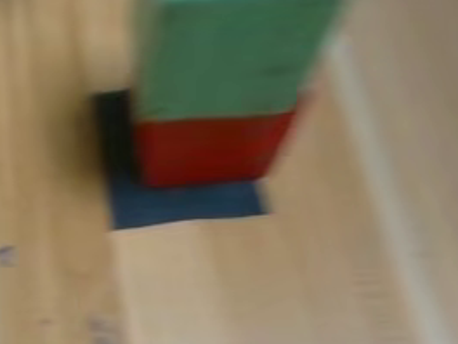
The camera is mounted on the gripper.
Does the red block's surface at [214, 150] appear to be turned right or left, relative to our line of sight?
Right.

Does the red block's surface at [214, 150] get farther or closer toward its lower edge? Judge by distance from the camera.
Farther.

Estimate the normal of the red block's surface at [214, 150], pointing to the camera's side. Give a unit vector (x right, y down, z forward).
x=0.16, y=0.84, z=-0.52

